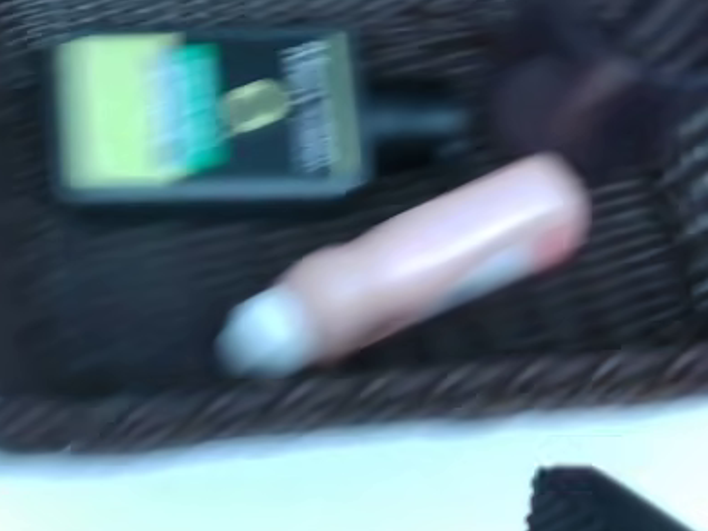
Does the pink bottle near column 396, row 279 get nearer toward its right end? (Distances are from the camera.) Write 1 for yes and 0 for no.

0

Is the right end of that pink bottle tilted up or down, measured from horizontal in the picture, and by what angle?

up by 25 degrees

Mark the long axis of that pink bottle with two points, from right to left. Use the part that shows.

column 586, row 193 and column 221, row 359

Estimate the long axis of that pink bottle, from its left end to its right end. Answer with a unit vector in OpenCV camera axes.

[0.87, -0.41, 0.29]

